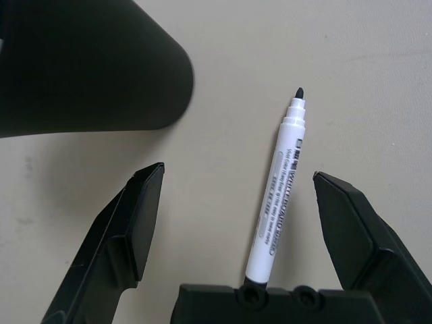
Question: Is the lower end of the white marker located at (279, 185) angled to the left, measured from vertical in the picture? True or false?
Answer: True

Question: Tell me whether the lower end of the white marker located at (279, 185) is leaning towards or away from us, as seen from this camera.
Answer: Away

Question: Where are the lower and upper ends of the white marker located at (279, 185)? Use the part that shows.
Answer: (255, 285) and (302, 88)

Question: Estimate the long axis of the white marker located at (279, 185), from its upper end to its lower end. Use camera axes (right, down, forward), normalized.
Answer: x=-0.21, y=0.97, z=0.10

